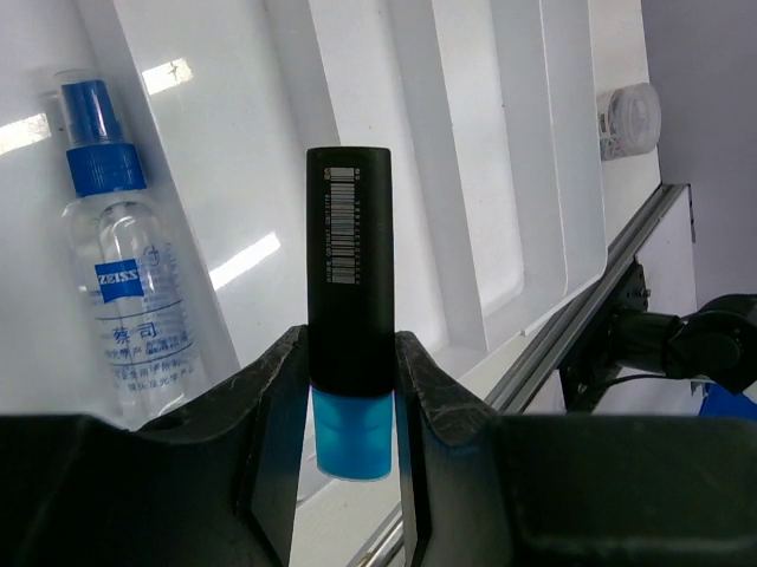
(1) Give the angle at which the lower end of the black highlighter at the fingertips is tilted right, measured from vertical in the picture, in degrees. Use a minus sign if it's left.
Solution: 2
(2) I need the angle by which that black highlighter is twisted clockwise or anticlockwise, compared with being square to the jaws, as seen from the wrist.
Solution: 2 degrees anticlockwise
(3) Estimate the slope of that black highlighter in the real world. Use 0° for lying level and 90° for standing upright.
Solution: 4 degrees
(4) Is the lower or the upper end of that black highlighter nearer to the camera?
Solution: upper
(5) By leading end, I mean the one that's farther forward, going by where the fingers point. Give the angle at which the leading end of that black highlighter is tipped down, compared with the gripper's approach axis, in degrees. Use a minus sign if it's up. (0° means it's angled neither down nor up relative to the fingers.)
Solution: -54
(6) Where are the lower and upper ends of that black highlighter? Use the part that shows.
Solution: (357, 480) and (345, 146)
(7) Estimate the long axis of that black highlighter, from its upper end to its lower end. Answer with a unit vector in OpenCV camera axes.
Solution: x=0.02, y=0.97, z=0.24
